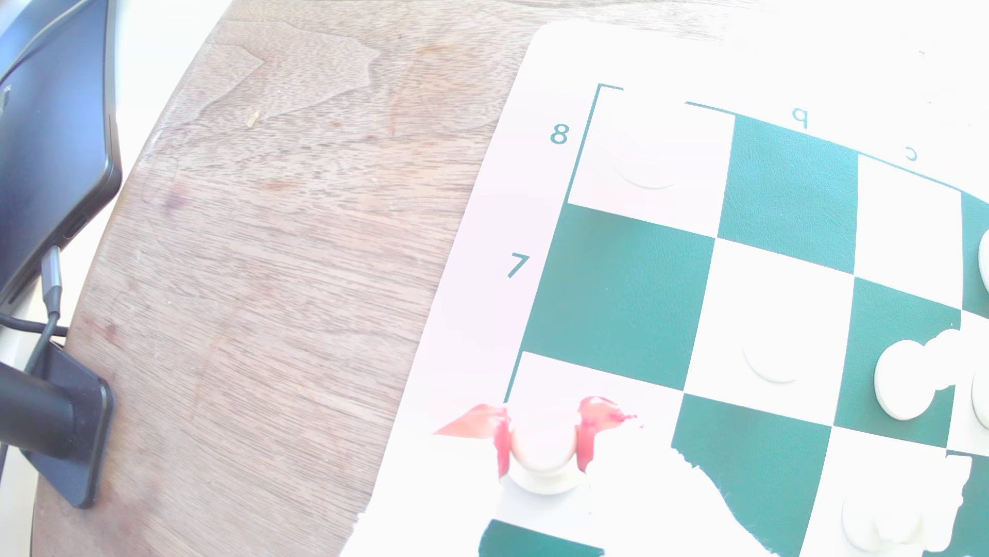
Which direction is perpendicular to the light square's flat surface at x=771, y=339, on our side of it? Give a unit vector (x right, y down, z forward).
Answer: (-0.16, -0.34, -0.93)
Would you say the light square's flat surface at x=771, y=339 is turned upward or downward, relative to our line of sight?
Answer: upward
